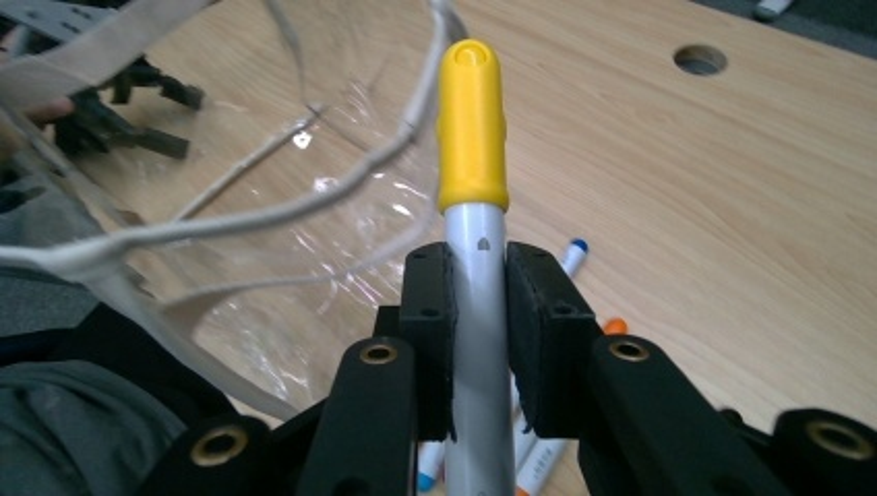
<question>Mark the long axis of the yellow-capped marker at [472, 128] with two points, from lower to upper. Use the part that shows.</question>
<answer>[475, 210] and [470, 39]</answer>
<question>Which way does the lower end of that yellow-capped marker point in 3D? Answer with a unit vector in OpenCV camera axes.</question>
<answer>(0.00, 0.97, -0.25)</answer>
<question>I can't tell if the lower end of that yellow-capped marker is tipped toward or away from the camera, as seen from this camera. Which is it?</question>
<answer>toward the camera</answer>
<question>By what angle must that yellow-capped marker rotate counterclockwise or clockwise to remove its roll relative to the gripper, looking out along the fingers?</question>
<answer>turn it 1° clockwise</answer>
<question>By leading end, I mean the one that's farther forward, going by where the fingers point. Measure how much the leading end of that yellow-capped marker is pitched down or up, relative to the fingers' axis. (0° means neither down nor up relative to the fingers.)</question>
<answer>58° up</answer>
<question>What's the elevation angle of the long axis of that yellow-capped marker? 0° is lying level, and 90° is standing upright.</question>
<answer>17°</answer>
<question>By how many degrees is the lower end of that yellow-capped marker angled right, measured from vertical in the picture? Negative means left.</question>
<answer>2</answer>
